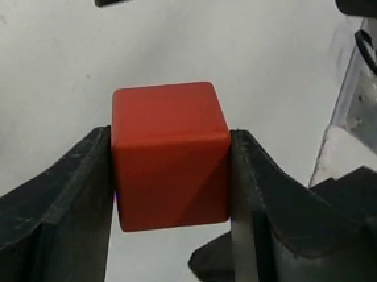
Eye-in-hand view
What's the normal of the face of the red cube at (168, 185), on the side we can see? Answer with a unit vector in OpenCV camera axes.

[0.11, 0.56, -0.82]

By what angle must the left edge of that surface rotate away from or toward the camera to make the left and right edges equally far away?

Turn it away from the camera by 6 degrees

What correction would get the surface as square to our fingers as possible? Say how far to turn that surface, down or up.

Turn it down by 20 degrees

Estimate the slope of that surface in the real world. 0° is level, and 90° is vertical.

54 degrees

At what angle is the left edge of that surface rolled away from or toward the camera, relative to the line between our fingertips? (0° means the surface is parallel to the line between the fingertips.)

Toward by 7 degrees

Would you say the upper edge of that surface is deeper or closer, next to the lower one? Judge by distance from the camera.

Closer

